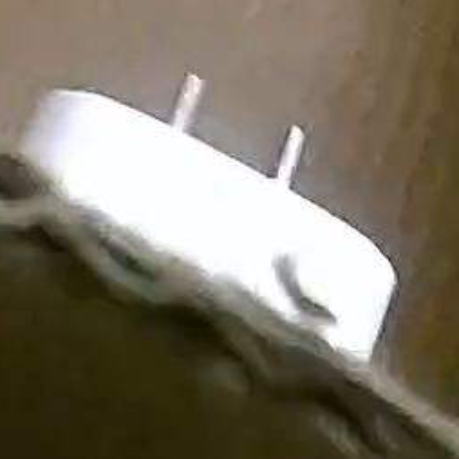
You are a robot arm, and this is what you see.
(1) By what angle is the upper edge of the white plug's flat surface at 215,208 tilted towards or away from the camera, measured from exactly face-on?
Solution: Away from the camera by 28°
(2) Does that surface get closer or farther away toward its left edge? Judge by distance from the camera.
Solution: Closer
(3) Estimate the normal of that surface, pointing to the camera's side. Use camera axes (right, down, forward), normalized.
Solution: [0.33, -0.43, -0.84]
